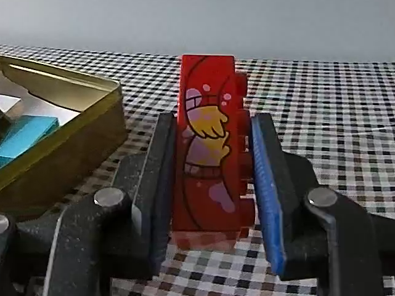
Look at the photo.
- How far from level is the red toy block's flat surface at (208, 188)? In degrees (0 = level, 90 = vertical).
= 47 deg
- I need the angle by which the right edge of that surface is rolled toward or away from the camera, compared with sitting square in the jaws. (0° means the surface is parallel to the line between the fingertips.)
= 2 deg away
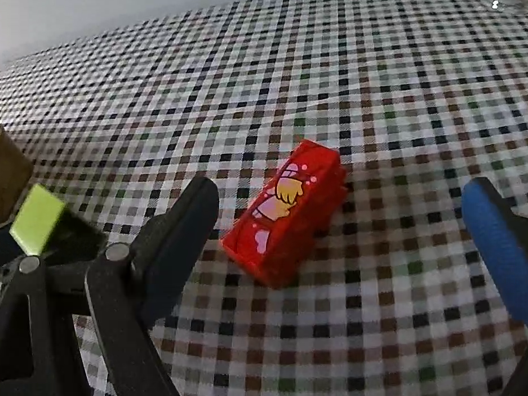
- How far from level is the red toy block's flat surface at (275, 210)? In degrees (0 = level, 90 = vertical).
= 2 deg
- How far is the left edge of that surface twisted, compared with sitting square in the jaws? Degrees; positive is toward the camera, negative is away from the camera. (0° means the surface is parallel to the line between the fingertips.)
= -5
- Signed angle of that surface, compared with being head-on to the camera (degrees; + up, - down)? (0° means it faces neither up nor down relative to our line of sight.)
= 29
